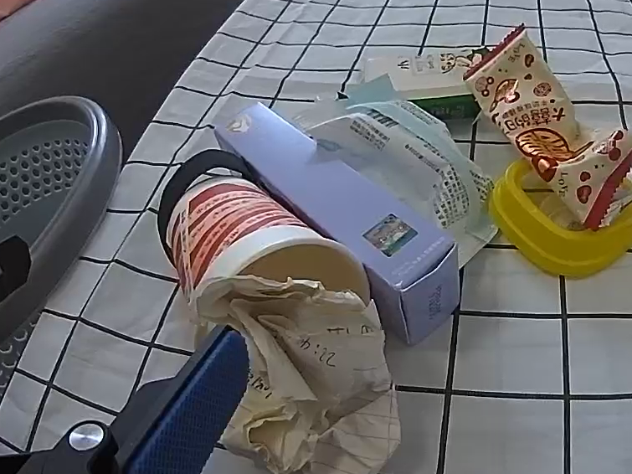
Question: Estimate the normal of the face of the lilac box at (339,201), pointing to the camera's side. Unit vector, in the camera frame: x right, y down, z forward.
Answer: [-0.21, -0.65, -0.73]

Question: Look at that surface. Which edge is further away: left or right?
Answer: The left edge

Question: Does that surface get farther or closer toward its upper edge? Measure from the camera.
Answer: Farther

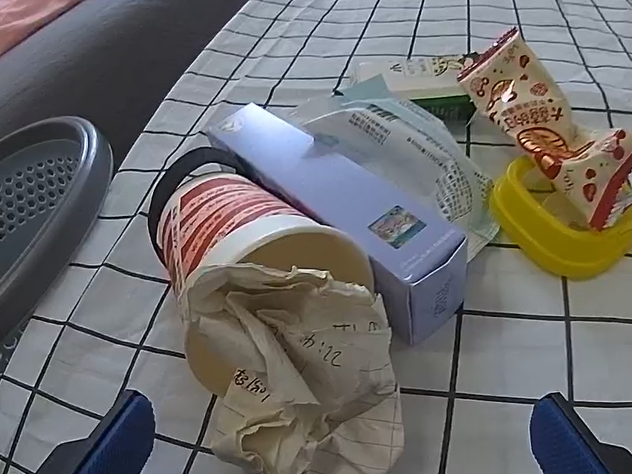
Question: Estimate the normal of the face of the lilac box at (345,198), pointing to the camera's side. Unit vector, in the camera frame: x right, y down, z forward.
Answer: [-0.18, -0.67, -0.72]

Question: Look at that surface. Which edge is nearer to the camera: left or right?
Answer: The right edge

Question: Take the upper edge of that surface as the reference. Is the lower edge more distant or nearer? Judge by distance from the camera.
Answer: Nearer

